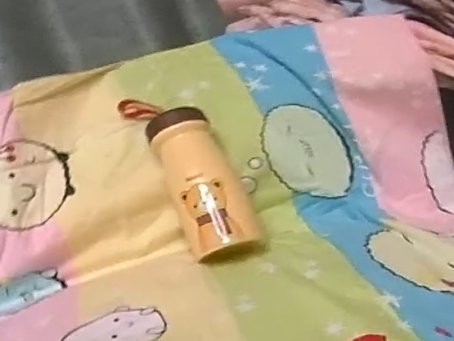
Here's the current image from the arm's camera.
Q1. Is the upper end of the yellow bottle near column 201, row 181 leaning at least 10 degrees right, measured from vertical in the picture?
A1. No.

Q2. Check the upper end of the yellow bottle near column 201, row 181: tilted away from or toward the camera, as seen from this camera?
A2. Away.

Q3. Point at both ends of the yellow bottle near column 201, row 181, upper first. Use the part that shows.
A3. column 168, row 109 and column 230, row 254

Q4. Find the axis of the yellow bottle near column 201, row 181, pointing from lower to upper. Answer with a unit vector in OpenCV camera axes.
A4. (-0.33, -0.86, 0.39)

